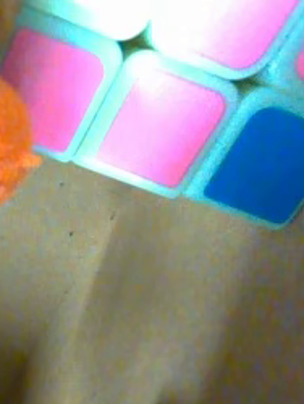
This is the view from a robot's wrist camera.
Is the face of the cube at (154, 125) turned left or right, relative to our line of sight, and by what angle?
right by 17°
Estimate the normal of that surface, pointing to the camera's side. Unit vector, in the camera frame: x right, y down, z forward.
[0.28, 0.34, -0.90]
